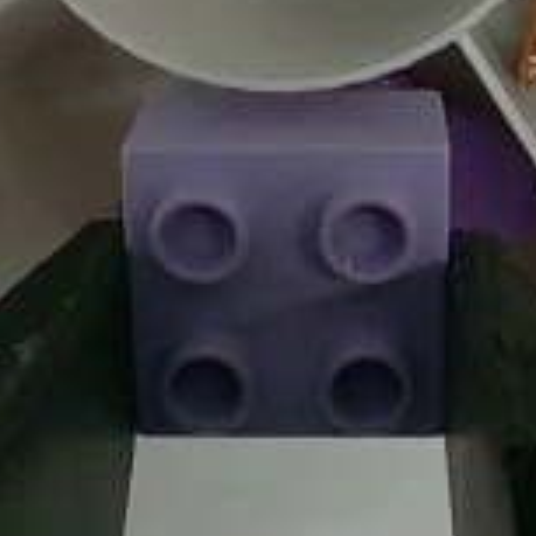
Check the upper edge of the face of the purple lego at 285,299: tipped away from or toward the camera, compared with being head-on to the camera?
toward

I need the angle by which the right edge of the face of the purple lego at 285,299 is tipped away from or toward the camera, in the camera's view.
toward by 5°

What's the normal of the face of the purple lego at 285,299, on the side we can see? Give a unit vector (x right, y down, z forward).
[-0.09, 0.30, -0.95]

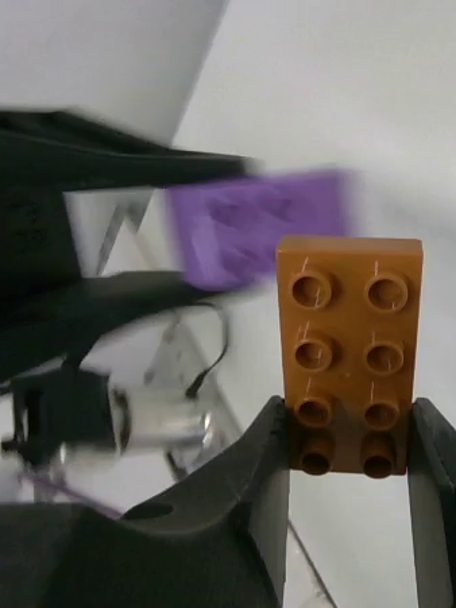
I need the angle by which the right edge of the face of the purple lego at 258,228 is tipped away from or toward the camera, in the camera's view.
toward by 2°

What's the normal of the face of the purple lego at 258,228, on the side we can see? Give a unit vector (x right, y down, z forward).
[-0.09, 0.22, -0.97]

